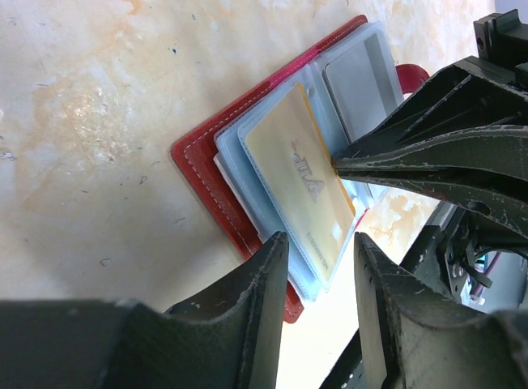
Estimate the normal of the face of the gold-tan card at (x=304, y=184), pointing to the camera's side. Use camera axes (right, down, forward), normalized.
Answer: (0.72, -0.02, -0.69)
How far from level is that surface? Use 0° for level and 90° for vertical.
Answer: 5 deg.
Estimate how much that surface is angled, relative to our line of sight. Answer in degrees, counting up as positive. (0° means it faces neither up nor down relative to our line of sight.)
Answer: 3
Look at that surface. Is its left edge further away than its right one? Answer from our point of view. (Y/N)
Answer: N
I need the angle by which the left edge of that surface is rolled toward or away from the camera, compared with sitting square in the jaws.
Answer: 55 deg toward the camera.
